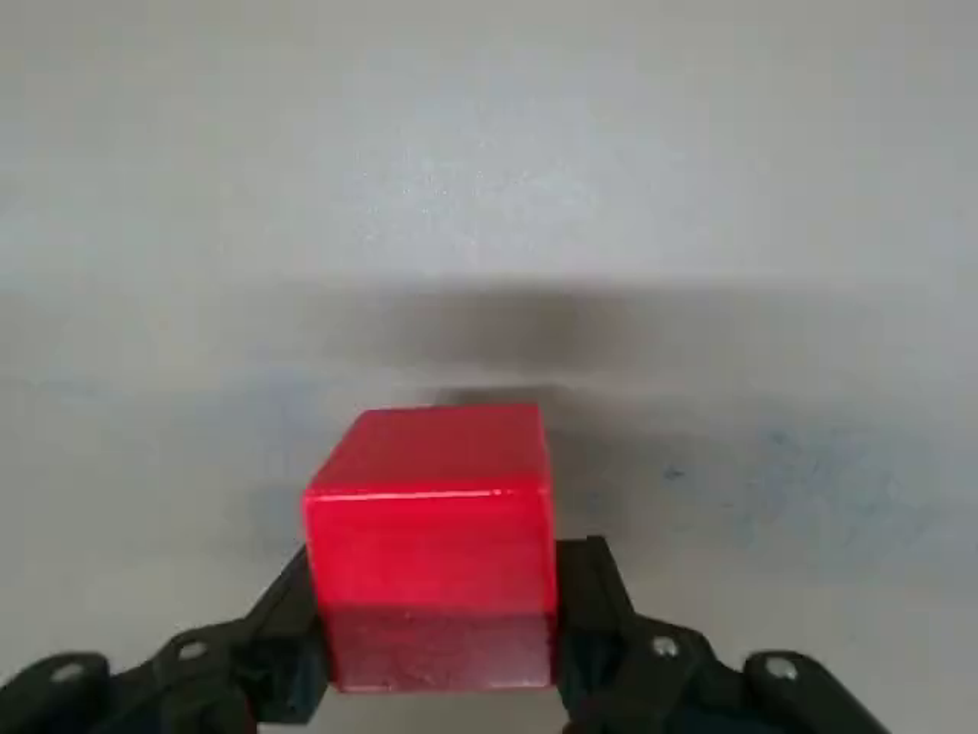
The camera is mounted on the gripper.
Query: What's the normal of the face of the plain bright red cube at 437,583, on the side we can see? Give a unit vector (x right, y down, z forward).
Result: x=-0.03, y=0.18, z=-0.98
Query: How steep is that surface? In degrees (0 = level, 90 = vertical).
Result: 2 degrees
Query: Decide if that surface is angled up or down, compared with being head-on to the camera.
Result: Down
